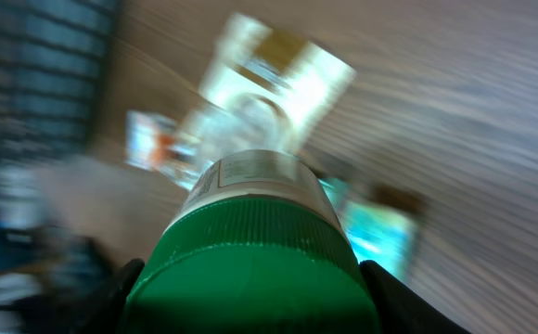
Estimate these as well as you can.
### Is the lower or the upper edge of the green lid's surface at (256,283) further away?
Lower

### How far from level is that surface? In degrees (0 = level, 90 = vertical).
36°

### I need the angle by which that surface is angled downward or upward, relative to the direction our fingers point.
9° up

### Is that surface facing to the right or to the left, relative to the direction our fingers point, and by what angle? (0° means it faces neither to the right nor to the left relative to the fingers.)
0°

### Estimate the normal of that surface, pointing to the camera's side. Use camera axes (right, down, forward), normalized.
(0.02, 0.28, -0.96)

